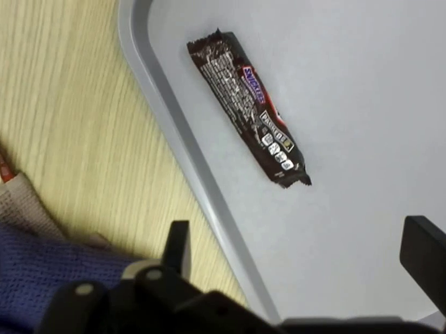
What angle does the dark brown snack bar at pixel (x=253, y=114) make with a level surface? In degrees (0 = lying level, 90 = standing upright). 3 degrees
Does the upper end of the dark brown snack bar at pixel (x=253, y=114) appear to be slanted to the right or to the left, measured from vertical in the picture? left
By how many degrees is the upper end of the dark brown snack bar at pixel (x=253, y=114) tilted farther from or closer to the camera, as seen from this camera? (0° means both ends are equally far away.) 8 degrees closer
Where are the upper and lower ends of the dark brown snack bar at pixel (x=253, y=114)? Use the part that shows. (x=205, y=31) and (x=298, y=191)
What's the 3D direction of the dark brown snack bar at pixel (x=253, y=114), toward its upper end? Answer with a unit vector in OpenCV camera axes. [-0.52, -0.83, -0.20]
